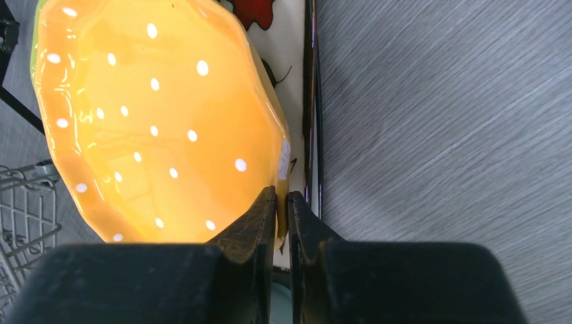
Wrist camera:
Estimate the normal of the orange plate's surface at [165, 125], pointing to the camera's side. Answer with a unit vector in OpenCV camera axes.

(-0.43, 0.29, -0.86)

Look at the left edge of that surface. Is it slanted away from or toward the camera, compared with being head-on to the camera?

away

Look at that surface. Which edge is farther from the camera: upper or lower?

lower

